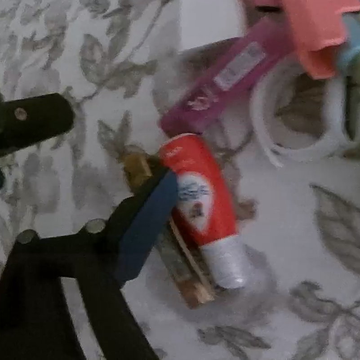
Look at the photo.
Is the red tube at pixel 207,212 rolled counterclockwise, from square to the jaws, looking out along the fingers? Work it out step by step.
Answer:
Ends: upper 184,133; lower 235,288
Axis, lower to upper (right, down, forward): [-0.25, -0.96, 0.14]
Fingers: [0.30, -0.54, 0.79]
Result: yes
